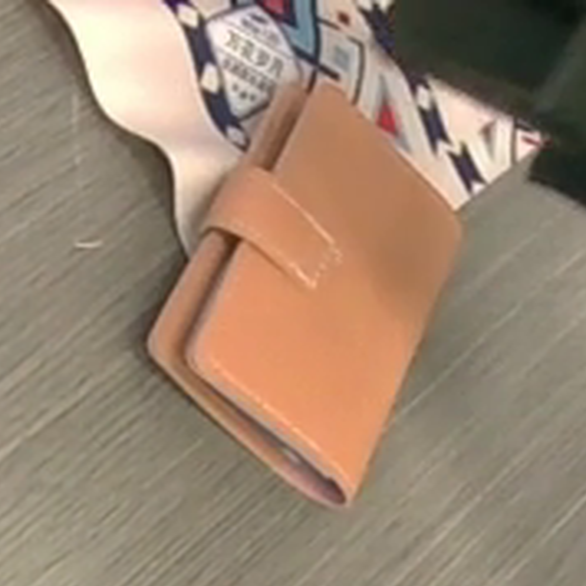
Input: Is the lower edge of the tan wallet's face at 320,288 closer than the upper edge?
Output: Yes.
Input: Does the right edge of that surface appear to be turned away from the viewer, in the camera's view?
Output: Yes.
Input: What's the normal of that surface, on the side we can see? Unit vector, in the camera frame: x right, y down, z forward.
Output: (0.59, -0.31, -0.74)
